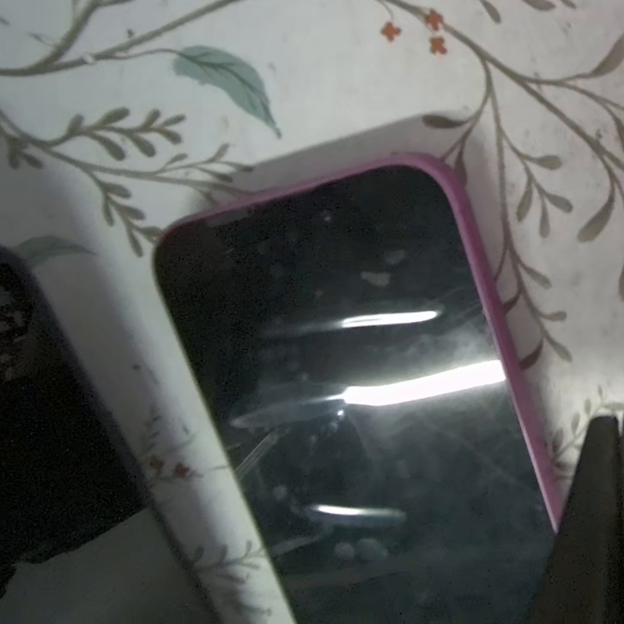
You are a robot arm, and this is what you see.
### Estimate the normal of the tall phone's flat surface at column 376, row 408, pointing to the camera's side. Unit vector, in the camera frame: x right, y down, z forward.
(-0.52, 0.39, -0.76)

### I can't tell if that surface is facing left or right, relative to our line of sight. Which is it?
left

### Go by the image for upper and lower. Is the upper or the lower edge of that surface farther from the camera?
lower

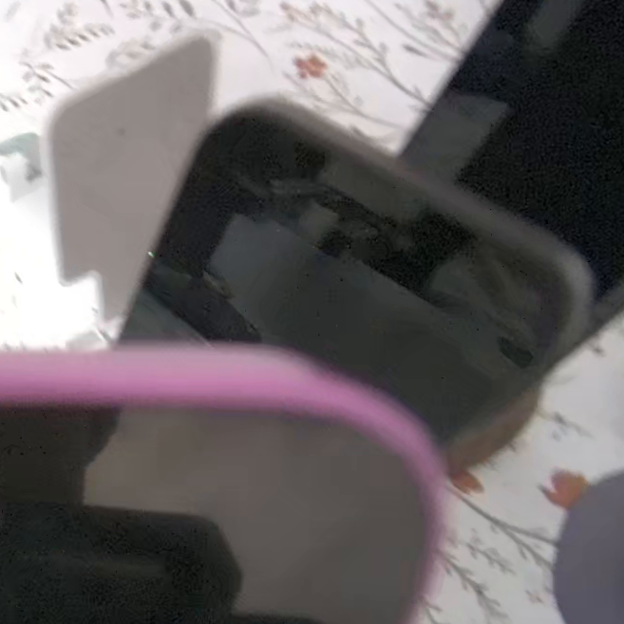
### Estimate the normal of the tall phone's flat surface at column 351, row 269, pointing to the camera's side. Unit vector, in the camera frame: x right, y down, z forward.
(-0.44, 0.34, -0.83)

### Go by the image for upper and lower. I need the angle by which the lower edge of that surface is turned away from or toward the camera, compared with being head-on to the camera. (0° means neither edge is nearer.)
20° away

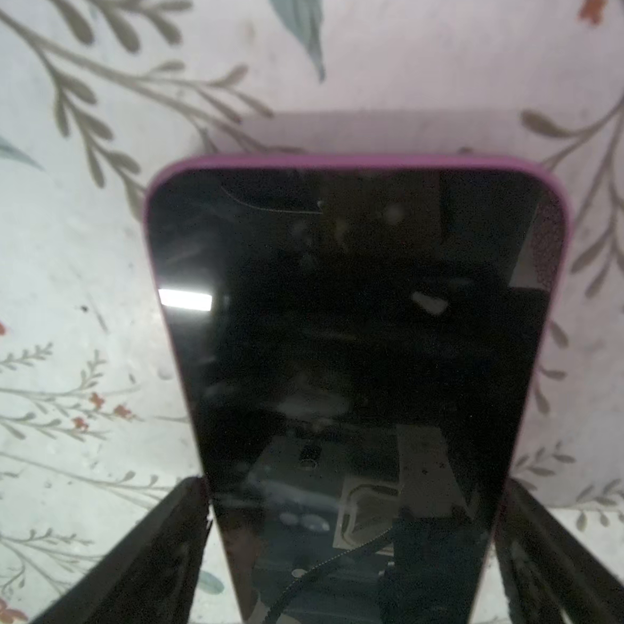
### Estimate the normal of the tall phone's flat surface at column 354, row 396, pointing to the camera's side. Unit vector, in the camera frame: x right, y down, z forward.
(-0.16, 0.48, -0.86)

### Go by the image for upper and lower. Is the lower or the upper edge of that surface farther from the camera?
lower

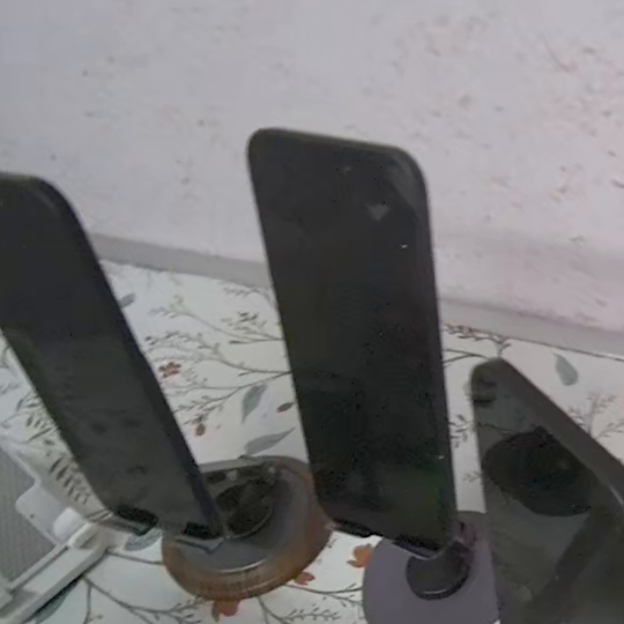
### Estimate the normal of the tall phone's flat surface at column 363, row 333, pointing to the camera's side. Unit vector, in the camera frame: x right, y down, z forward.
(-0.64, 0.29, -0.71)

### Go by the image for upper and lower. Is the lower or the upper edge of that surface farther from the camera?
lower

